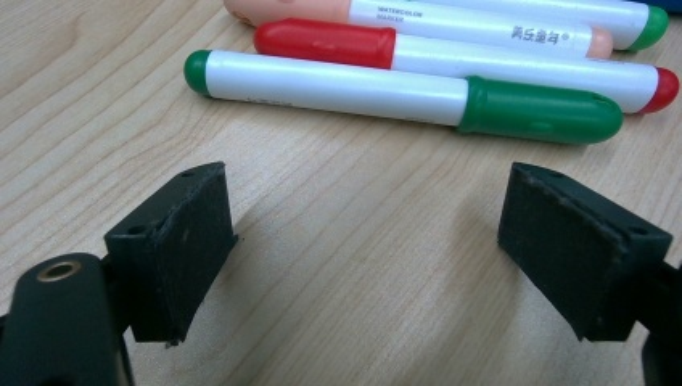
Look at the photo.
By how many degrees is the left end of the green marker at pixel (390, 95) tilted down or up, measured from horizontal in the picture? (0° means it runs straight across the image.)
8 deg up
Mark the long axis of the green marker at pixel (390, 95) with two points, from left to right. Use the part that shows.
(185, 68) and (620, 126)
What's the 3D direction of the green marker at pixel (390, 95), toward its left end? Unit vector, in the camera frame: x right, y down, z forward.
(-0.98, -0.15, 0.08)
